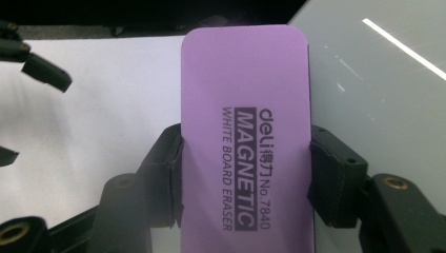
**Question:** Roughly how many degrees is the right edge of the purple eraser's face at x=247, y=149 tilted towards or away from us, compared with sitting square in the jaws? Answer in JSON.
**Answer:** {"direction": "towards", "degrees": 4}

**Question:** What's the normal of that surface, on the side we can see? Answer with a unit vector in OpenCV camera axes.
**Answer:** [-0.06, -0.06, -1.00]

